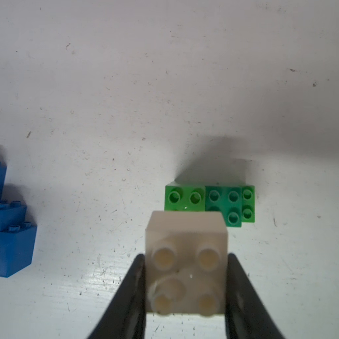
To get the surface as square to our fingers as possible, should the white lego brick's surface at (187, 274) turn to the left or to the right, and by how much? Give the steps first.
Normal (right, down, forward): x=-0.04, y=0.05, z=-1.00
Fingers: x=0.07, y=-0.56, z=0.83
Result: turn it 2 degrees to the left

